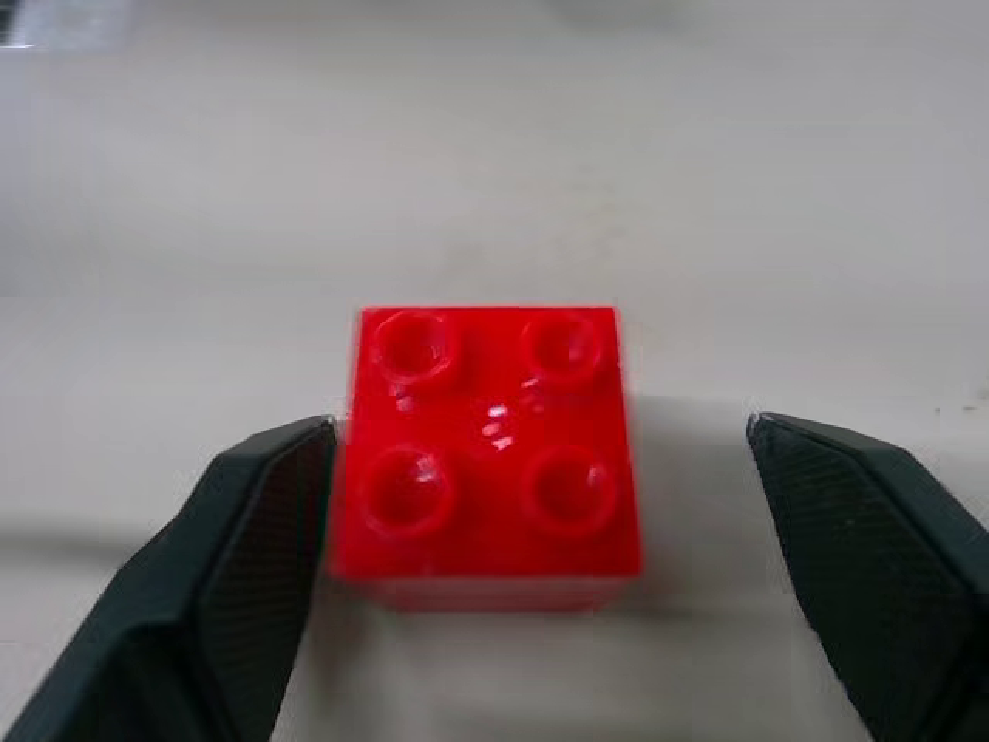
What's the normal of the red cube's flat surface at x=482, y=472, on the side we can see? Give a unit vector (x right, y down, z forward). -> [0.00, -0.45, -0.89]
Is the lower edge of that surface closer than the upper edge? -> yes
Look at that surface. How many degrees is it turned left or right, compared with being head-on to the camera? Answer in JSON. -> {"direction": "left", "degrees": 1}
